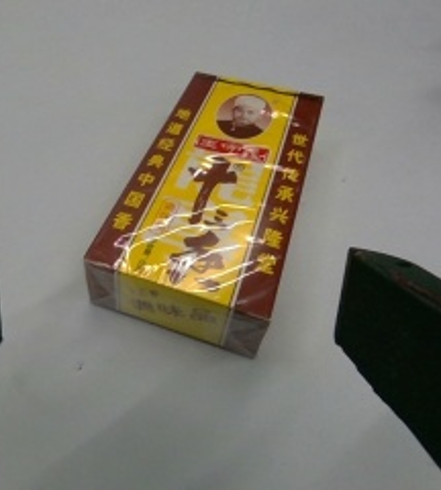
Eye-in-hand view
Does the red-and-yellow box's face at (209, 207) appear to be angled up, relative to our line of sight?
yes
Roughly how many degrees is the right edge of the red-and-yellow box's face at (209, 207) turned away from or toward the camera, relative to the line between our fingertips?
toward by 1 degree
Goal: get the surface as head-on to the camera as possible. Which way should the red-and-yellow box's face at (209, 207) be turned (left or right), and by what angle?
turn it left by 10 degrees
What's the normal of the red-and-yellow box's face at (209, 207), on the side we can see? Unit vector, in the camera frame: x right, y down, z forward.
[0.15, -0.62, -0.77]
